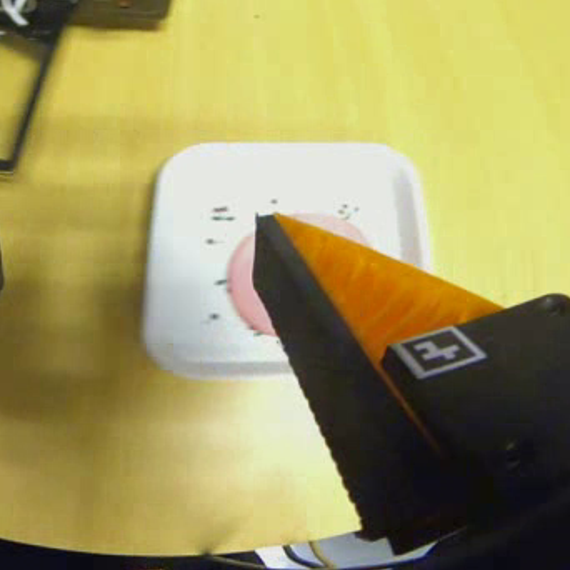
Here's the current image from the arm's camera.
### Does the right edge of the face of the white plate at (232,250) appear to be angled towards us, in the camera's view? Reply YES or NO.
NO

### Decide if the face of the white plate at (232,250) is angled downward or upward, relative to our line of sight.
upward

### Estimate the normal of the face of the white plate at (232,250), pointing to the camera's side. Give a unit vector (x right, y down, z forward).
x=0.23, y=-0.15, z=-0.96

